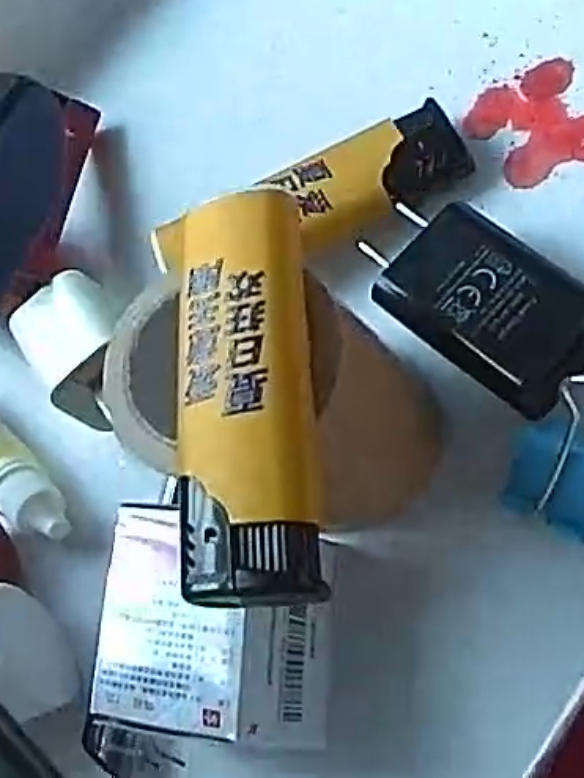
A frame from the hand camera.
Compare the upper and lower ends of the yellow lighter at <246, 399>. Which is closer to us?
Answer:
the lower end
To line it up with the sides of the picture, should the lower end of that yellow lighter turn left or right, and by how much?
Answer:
0°
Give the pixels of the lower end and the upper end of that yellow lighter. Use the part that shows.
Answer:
<250, 607> and <249, 186>
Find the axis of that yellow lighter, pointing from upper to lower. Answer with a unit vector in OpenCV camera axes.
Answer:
x=0.00, y=0.93, z=-0.36
